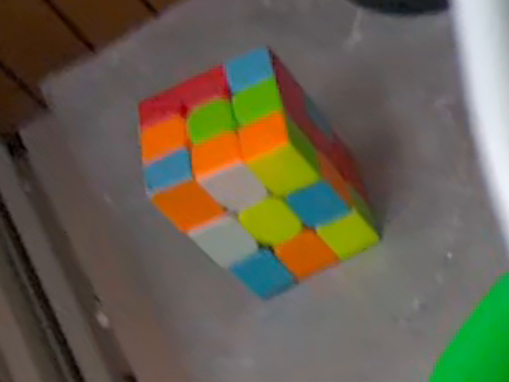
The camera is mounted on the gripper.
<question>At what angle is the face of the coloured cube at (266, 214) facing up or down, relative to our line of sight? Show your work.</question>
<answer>Normal (right, down, forward): x=0.10, y=0.62, z=-0.78
Result: 39° down</answer>
